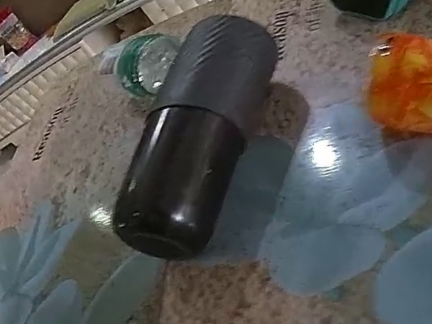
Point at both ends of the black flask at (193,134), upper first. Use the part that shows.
(244,18) and (153,255)

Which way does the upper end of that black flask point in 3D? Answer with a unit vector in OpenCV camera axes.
(0.27, -0.88, 0.40)

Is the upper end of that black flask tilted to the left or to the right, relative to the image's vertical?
Right.

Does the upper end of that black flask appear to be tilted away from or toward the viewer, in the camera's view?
Away.

